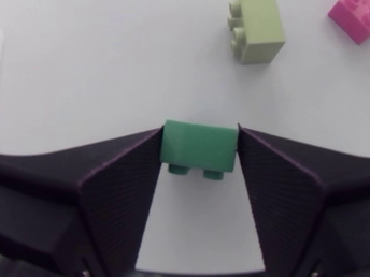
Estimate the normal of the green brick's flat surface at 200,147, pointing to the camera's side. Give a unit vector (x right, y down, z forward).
[-0.07, 0.03, -1.00]

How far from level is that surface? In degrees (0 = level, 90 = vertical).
3°.

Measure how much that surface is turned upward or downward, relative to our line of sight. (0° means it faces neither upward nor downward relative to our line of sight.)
4° down.

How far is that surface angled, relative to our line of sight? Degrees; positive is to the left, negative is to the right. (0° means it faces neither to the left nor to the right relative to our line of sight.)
0

